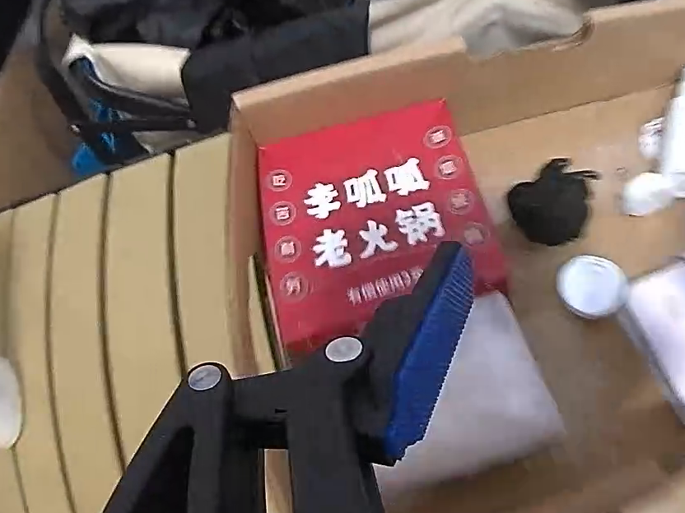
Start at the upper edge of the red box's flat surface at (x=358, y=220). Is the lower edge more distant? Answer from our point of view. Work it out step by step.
Normal (right, down, forward): (-0.25, -0.41, -0.88)
Result: no
